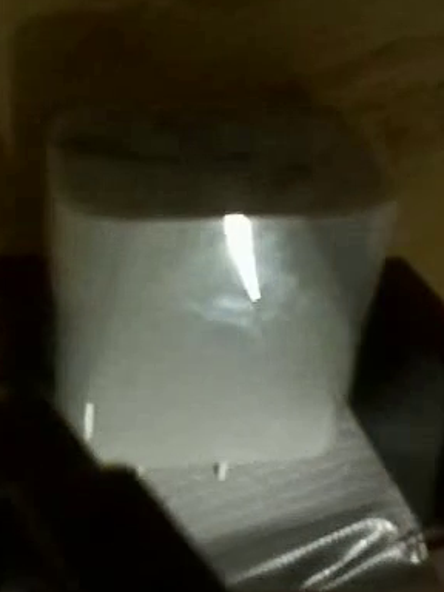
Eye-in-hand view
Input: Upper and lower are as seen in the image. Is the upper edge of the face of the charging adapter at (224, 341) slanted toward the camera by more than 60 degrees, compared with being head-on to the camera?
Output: no
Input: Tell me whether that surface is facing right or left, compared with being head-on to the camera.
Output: right
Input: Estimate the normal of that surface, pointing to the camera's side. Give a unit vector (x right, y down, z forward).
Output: (0.23, 0.56, -0.79)
